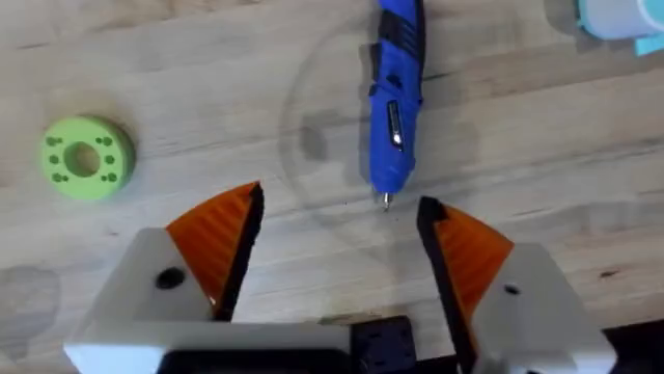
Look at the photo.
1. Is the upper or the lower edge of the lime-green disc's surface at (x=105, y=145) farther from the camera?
Lower
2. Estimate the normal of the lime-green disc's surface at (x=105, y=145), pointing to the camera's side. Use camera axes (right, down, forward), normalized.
(0.00, 0.24, -0.97)
